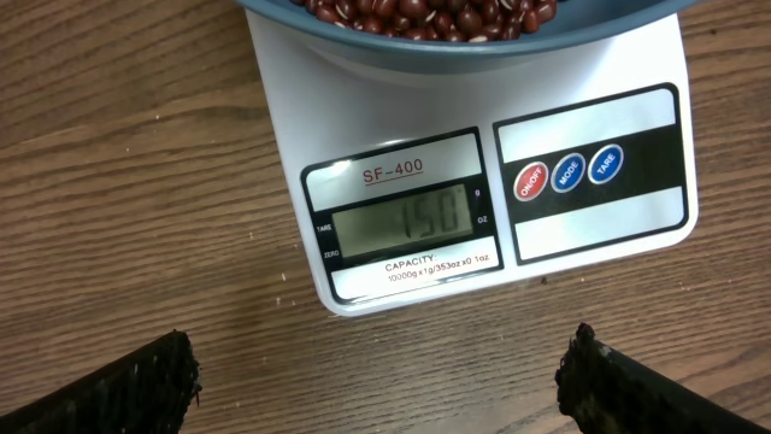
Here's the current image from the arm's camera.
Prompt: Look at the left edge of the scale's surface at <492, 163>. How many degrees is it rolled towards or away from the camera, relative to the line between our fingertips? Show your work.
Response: Normal (right, down, forward): (0.00, 0.16, -0.99)
Line between the fingertips: (1.00, 0.01, 0.00)
Result: 0 degrees

